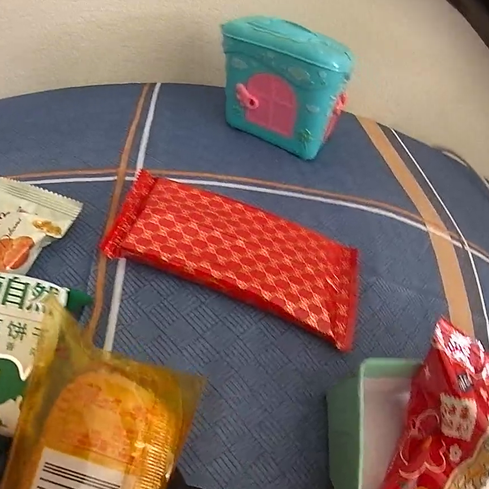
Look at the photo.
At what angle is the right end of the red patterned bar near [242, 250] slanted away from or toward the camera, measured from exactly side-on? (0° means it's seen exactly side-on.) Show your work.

Ends: right [366, 311]; left [110, 206]
Axis, left to right (right, down, forward): (0.94, 0.35, 0.01)
Result: 1° away from the camera

